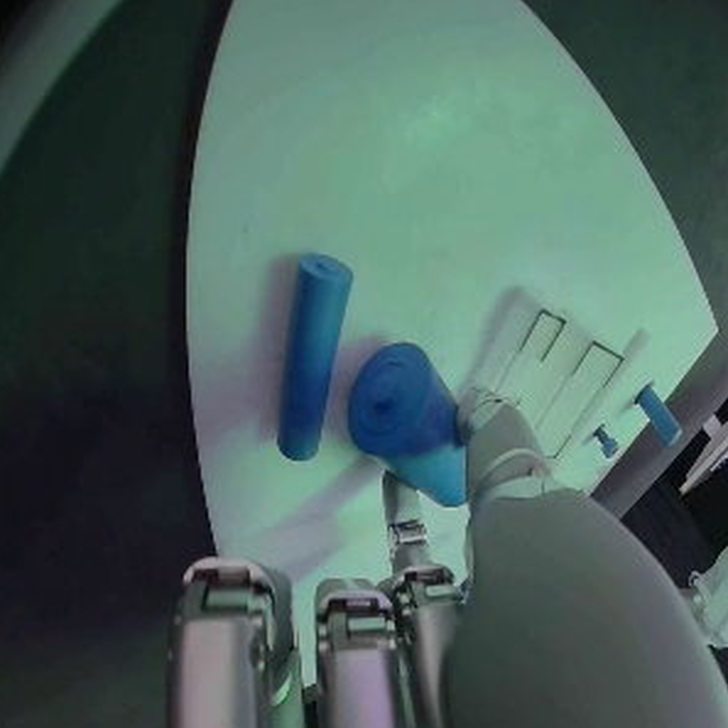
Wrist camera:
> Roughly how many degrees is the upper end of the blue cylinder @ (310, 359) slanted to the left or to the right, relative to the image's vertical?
right by 9°
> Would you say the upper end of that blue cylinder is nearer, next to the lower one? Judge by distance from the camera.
yes
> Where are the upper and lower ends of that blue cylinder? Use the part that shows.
(330, 257) and (296, 460)
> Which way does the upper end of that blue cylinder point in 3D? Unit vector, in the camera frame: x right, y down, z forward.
[0.26, -0.84, -0.48]
